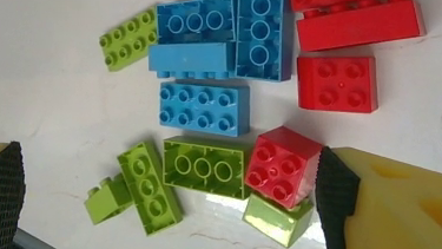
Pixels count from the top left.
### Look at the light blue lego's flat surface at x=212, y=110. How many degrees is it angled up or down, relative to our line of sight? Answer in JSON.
{"direction": "down", "degrees": 8}

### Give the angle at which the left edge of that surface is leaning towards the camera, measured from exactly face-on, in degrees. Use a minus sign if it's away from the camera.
-30

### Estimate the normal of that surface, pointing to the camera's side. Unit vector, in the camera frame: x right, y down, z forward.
(-0.48, 0.14, -0.87)

